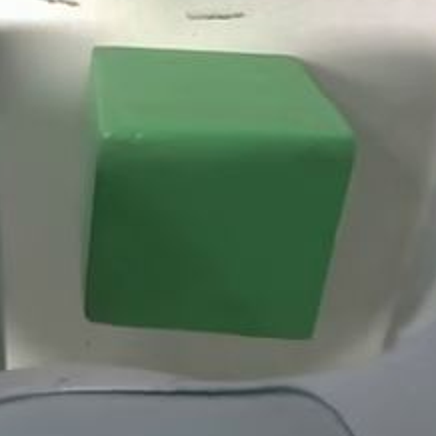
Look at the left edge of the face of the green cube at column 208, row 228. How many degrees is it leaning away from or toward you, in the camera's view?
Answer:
Toward by 11°.
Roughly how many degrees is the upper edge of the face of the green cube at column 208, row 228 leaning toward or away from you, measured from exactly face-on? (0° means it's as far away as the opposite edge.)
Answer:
Toward by 31°.
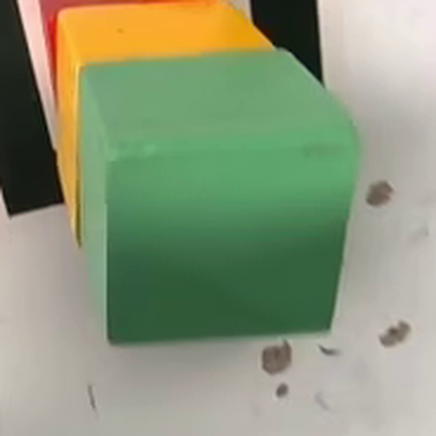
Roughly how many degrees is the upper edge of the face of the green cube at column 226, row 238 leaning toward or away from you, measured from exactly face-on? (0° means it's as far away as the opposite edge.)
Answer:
Toward by 26°.
